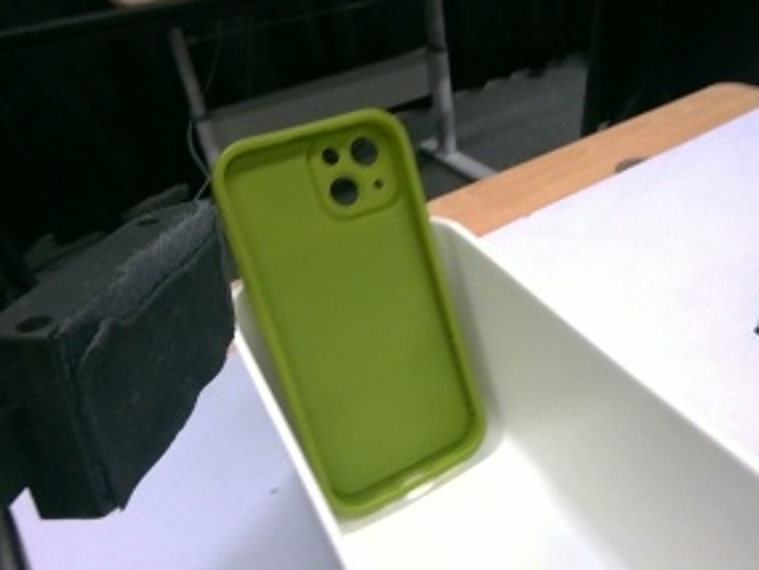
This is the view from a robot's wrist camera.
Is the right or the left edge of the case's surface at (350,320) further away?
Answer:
right
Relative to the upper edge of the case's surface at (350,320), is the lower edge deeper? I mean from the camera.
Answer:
yes
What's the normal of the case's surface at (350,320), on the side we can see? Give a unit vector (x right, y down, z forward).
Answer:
[0.31, 0.11, -0.94]
